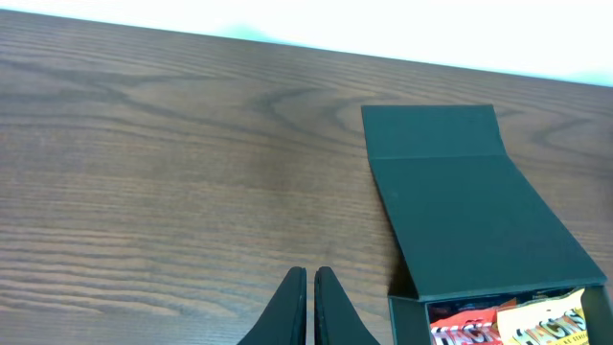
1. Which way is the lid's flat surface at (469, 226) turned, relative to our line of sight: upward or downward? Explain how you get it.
Normal (right, down, forward): [0.07, -0.69, -0.72]
Result: Up.
